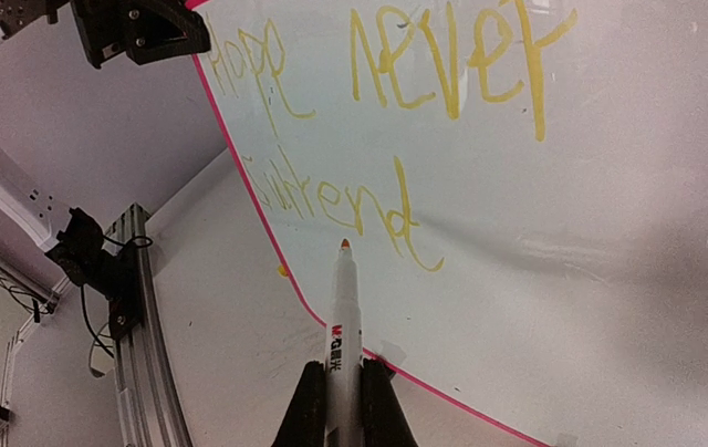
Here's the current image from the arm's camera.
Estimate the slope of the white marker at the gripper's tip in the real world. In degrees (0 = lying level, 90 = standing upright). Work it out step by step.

Ends: lower x=339, y=446; upper x=348, y=239
Axis, upper to lower (right, down, forward): (-0.01, 0.53, -0.85)
Up: (-0.42, -0.58, -0.70)
Result: 17 degrees

